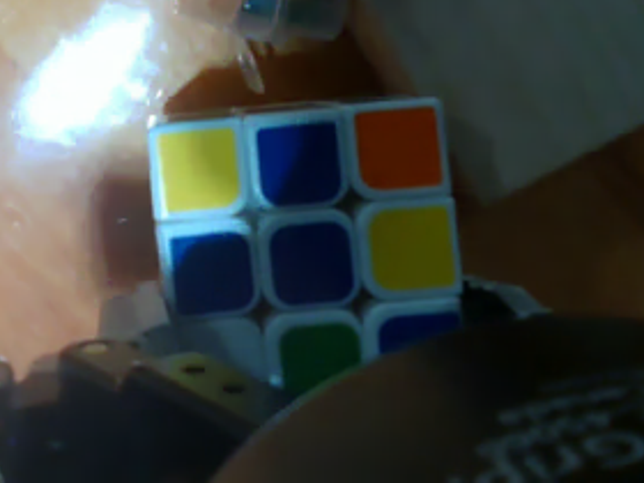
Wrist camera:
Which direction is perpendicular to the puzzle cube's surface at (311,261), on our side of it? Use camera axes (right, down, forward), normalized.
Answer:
x=0.16, y=0.05, z=-0.99
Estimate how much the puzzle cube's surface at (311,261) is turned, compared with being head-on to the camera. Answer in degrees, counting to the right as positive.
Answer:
9
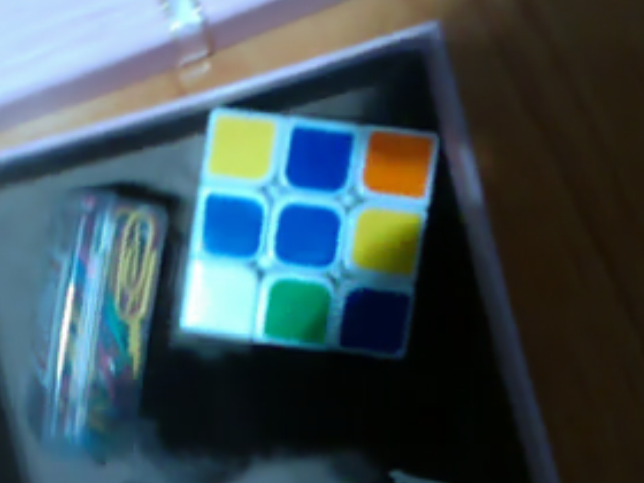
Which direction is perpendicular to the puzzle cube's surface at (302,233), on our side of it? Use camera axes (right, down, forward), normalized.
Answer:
x=0.08, y=0.00, z=-1.00
